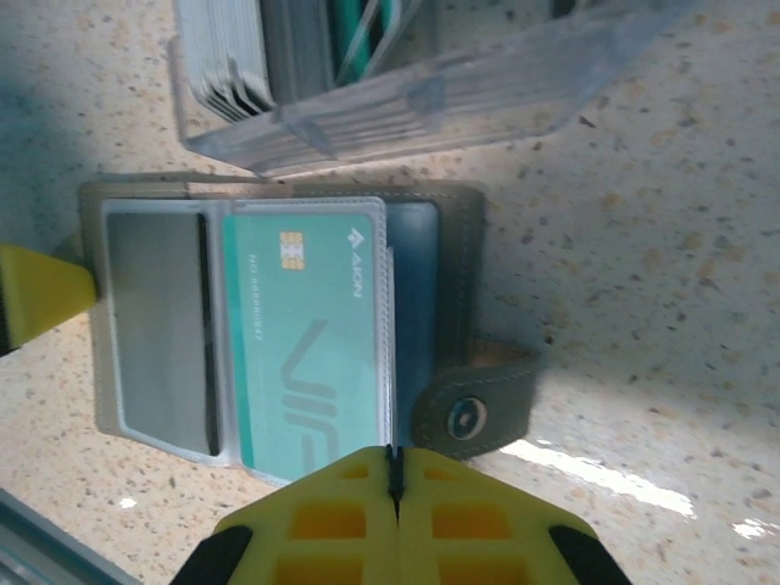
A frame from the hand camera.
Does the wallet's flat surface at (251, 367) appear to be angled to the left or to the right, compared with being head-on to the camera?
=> To the left
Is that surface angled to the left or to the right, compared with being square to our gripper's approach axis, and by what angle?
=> 30° to the left
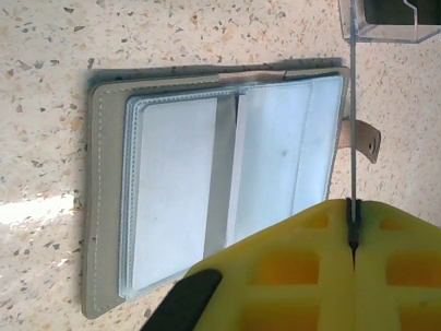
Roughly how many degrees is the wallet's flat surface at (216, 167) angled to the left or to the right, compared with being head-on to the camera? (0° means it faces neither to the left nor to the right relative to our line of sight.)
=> 39° to the right
